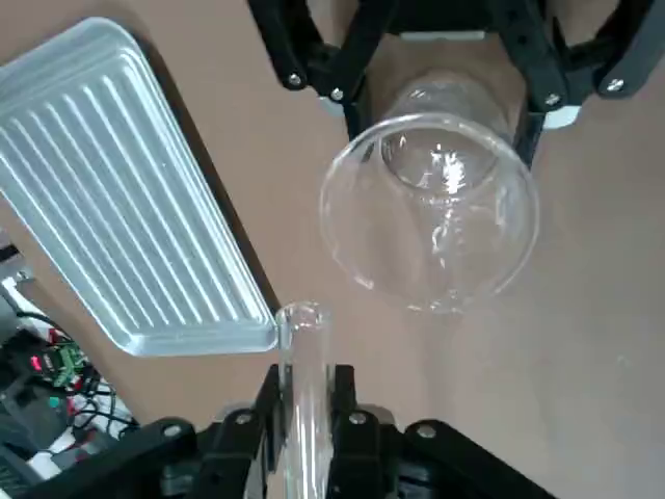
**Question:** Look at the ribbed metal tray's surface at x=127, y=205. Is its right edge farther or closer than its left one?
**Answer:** closer

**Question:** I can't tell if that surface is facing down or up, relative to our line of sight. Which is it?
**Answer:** down

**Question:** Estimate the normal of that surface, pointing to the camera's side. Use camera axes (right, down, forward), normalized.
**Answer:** (-0.29, 0.51, -0.81)

